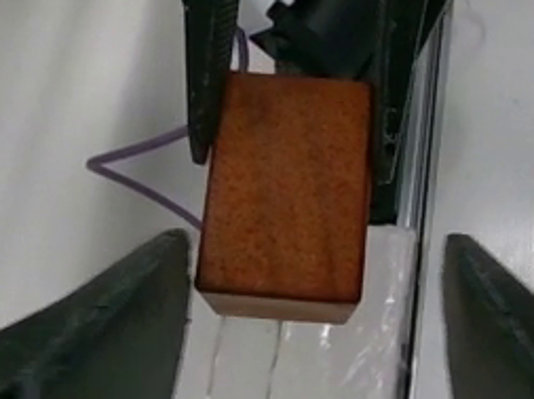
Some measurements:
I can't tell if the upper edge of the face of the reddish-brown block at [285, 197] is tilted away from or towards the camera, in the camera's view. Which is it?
Away
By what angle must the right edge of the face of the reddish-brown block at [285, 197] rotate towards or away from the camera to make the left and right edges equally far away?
0 degrees
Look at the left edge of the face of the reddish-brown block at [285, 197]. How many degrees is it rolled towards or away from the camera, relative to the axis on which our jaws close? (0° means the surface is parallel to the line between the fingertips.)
Towards by 5 degrees
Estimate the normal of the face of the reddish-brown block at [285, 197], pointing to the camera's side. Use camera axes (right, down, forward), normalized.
[-0.02, -0.19, -0.98]
